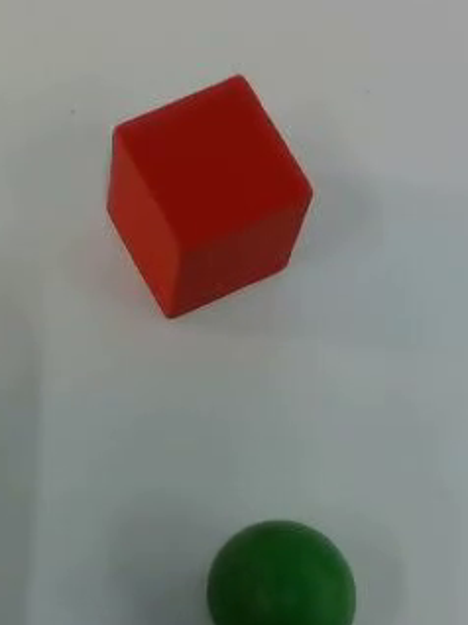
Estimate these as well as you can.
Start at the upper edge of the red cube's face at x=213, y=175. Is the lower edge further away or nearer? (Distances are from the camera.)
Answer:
nearer
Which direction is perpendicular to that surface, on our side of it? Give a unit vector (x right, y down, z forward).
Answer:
x=0.13, y=-0.49, z=-0.87
